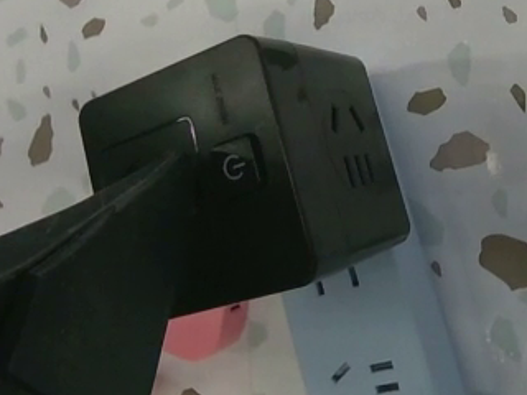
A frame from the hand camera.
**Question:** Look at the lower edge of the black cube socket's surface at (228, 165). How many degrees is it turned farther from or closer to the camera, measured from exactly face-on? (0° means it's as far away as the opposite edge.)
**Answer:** farther by 4 degrees

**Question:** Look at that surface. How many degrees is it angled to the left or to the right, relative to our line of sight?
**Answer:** left by 35 degrees

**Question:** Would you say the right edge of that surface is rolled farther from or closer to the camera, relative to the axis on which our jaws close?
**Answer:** closer

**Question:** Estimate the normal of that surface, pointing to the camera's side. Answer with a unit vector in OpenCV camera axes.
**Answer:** [-0.53, 0.11, -0.84]

